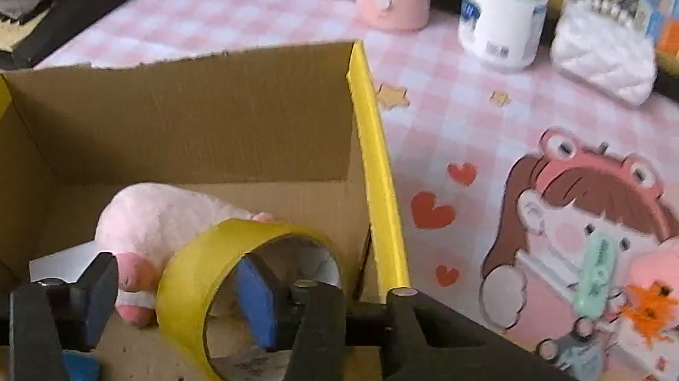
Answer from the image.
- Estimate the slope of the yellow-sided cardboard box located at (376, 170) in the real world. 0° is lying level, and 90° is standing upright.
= 1 degree
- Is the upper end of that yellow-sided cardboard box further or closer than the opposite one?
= Further
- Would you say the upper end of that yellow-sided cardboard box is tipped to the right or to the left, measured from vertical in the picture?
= Left
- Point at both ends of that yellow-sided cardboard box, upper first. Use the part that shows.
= (350, 43) and (392, 299)
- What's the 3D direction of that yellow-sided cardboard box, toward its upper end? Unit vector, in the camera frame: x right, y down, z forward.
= (-0.07, -0.77, 0.64)
